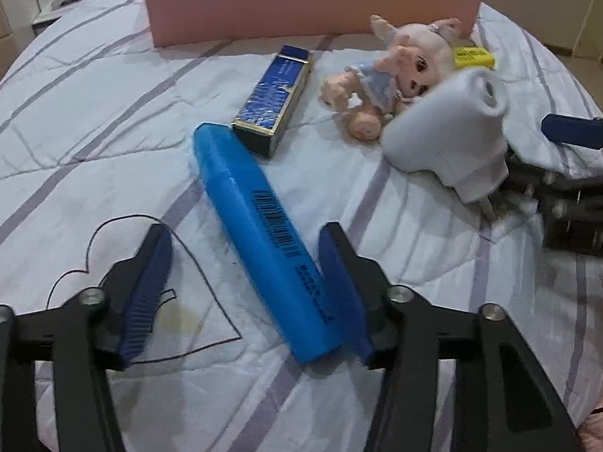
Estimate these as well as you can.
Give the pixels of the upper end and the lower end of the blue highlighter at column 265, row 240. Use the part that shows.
column 204, row 122 and column 327, row 355
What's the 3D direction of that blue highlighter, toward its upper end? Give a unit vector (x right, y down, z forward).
(-0.49, -0.82, 0.30)
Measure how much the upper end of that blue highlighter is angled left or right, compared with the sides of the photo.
left by 28°
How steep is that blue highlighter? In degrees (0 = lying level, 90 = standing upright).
5°
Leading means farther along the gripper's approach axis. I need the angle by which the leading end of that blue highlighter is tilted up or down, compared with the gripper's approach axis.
up by 36°
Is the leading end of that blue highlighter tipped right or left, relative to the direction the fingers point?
left
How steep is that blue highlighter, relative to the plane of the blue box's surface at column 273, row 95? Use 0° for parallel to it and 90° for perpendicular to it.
4°
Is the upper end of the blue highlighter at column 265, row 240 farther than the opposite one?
yes
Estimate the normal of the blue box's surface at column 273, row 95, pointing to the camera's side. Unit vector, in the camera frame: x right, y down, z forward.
(0.14, -0.48, -0.86)
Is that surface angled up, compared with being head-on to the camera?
yes
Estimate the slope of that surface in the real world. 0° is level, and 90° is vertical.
1°
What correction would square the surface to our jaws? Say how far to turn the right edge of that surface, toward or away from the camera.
turn it away from the camera by 1°
